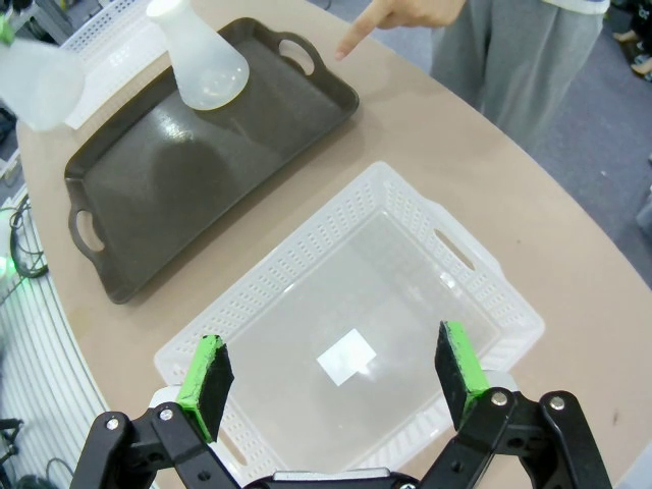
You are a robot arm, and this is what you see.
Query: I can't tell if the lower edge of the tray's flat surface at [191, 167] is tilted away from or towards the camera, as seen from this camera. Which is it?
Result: Towards.
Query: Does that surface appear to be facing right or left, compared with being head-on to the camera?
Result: Left.
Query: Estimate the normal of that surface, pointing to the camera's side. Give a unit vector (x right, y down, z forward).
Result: [-0.16, -0.29, -0.94]
